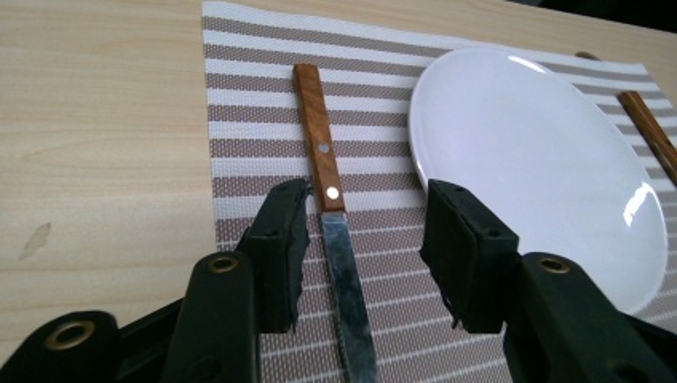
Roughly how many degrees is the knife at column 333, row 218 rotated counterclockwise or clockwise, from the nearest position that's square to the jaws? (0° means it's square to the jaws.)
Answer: 14 degrees counterclockwise.
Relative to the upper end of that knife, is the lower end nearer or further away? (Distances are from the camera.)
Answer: Nearer.
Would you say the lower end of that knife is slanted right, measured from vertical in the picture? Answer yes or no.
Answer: Yes.
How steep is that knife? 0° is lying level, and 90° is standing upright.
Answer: 2 degrees.
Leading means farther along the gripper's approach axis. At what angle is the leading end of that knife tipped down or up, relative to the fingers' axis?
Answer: 51 degrees up.
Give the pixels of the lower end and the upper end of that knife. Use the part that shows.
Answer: column 366, row 382 and column 302, row 63
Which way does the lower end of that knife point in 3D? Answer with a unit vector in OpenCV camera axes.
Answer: (0.19, 0.92, -0.35)
